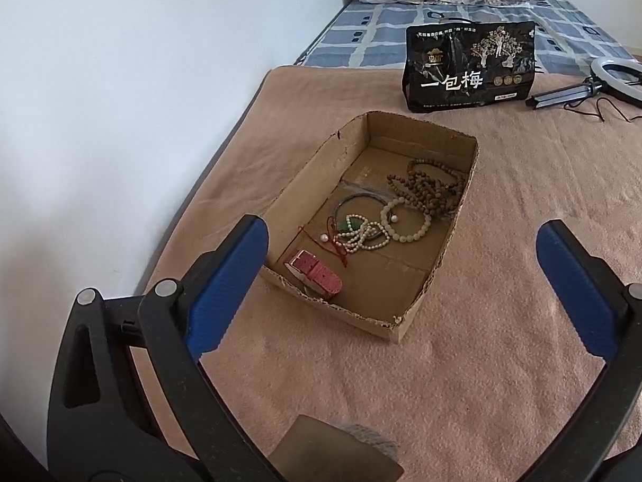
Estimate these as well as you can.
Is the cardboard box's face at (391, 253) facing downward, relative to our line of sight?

no

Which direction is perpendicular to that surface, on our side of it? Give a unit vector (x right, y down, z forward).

(-0.19, -0.56, -0.81)

